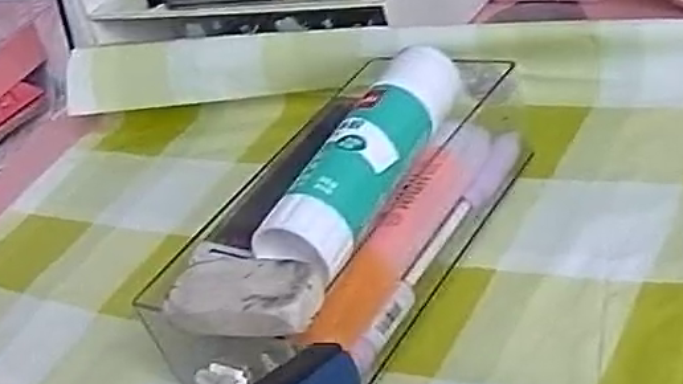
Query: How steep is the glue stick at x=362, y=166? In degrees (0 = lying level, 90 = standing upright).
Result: 1°
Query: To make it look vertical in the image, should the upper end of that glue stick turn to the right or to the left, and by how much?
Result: turn it to the left by 36°
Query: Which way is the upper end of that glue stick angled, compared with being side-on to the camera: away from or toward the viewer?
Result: away from the viewer
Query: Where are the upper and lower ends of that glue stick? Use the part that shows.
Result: x=445, y=55 and x=282, y=278
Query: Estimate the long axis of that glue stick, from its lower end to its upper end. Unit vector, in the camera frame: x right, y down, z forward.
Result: (0.44, -0.60, 0.67)
